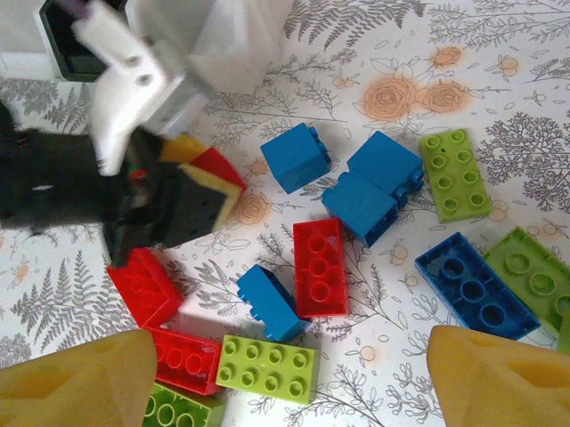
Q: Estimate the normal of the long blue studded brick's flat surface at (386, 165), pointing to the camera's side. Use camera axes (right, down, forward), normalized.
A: (-0.31, -0.35, -0.88)
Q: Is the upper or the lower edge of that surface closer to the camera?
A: Lower.
